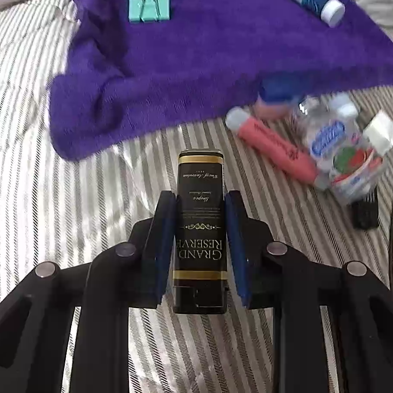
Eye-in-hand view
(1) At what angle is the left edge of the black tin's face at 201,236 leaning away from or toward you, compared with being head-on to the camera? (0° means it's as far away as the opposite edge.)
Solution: toward me by 2 deg
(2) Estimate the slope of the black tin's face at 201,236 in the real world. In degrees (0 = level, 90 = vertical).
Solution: 5 deg
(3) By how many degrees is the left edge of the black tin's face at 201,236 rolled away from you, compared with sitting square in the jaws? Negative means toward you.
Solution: 0
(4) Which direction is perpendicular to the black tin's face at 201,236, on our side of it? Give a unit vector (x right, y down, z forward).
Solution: (0.01, -0.28, -0.96)
